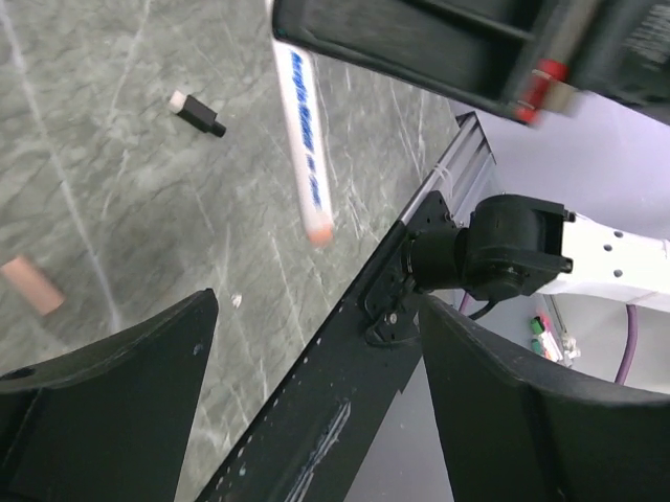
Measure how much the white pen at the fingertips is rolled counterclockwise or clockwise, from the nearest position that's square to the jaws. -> 7 degrees counterclockwise
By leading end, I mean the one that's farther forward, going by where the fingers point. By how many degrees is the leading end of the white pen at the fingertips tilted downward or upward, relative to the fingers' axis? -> 69 degrees upward
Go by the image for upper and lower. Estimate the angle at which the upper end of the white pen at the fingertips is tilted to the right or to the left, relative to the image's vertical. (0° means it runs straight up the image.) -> 8 degrees to the left
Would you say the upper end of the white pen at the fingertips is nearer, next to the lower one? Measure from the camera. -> yes
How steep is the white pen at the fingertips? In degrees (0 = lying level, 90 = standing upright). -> 20 degrees
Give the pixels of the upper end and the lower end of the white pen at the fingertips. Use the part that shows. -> (290, 34) and (321, 245)
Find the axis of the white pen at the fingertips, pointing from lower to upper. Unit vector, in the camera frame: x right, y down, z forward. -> [-0.11, -0.87, -0.48]
